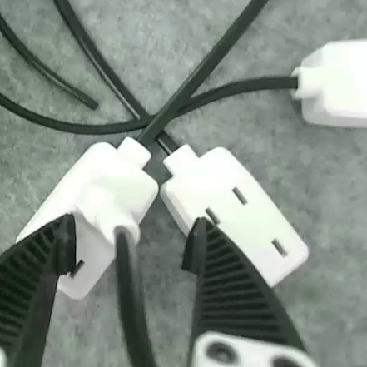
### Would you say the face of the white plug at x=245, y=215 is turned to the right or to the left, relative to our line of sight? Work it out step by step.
Normal (right, down, forward): [0.26, -0.06, -0.96]
Result: Right

